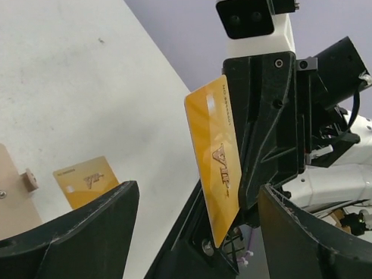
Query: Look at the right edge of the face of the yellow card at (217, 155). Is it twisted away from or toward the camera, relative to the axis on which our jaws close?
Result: Away from the camera.
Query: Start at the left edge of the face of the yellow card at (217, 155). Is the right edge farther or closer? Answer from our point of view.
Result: Farther.
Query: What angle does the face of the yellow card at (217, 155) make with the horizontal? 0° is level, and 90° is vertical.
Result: 26 degrees.
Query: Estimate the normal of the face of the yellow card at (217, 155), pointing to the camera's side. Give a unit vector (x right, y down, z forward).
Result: (0.86, -0.03, -0.52)
